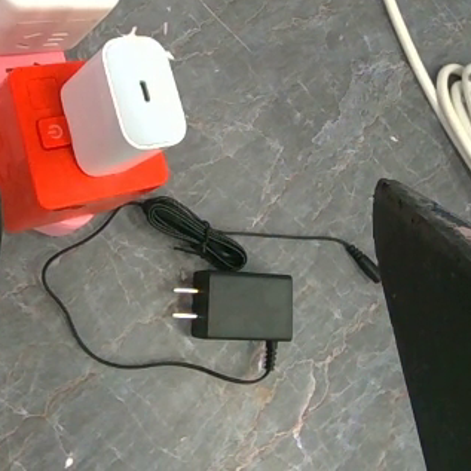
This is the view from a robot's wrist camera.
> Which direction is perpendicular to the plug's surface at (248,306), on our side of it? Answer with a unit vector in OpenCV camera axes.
(0.38, -0.06, -0.92)
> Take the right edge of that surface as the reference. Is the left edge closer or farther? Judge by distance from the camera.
closer
